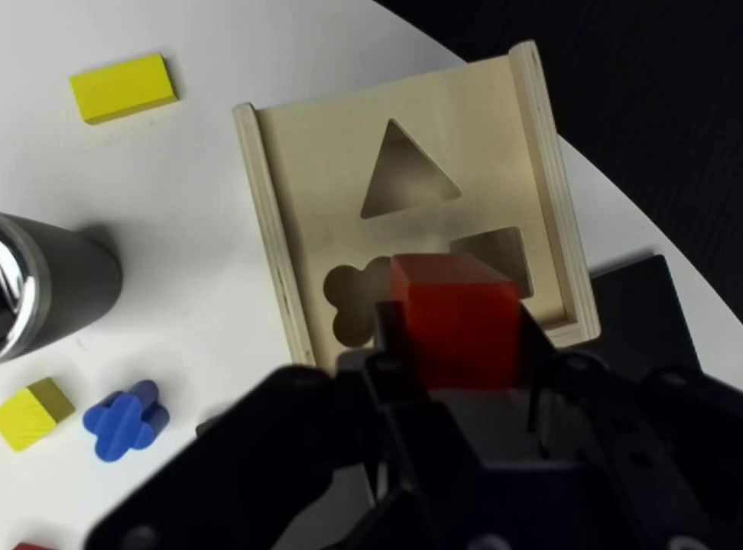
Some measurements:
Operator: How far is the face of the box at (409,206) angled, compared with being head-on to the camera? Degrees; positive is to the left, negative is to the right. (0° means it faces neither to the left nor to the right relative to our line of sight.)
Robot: -13
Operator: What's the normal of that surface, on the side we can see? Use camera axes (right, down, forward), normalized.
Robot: x=0.16, y=0.01, z=-0.99
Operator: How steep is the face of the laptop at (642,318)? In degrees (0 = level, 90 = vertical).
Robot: 1°.
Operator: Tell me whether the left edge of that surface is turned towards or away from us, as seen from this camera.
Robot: Towards.
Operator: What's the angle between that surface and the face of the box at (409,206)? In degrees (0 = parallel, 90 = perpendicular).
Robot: 3°.
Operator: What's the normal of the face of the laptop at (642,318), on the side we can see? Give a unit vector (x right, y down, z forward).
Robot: x=0.12, y=0.03, z=-0.99
